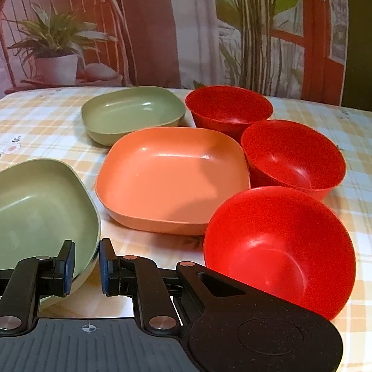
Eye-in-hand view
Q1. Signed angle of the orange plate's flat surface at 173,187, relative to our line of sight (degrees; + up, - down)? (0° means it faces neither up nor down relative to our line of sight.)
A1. 45

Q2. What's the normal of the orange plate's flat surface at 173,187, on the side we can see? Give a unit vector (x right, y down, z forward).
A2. (0.02, -0.72, -0.70)

